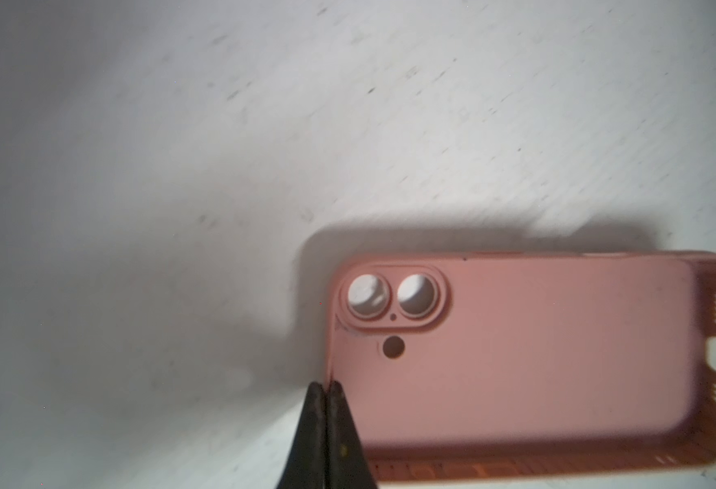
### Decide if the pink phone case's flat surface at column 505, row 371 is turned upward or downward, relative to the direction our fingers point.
Upward

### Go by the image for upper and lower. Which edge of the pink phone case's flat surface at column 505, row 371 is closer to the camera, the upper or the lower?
The upper edge

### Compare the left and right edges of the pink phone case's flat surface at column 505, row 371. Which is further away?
The right edge

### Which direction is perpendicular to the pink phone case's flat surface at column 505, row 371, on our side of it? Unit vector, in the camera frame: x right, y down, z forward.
(0.19, 0.11, -0.98)

